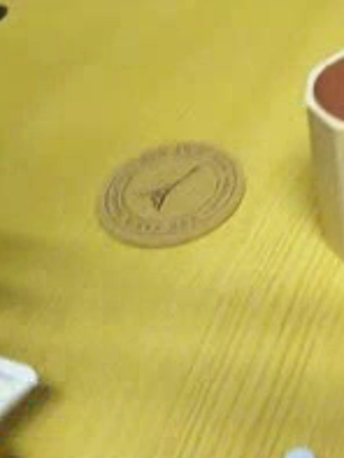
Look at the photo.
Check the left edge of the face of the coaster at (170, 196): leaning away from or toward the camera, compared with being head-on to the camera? away
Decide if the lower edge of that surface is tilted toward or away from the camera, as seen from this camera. toward
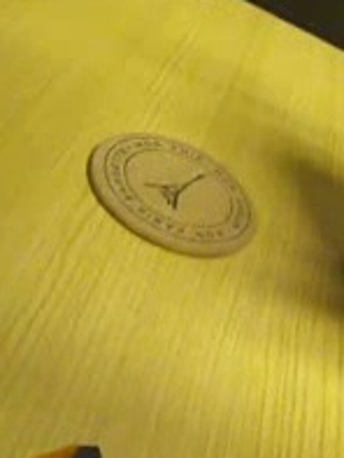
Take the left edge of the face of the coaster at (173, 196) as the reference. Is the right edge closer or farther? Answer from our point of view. farther
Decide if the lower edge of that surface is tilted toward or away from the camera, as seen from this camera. toward
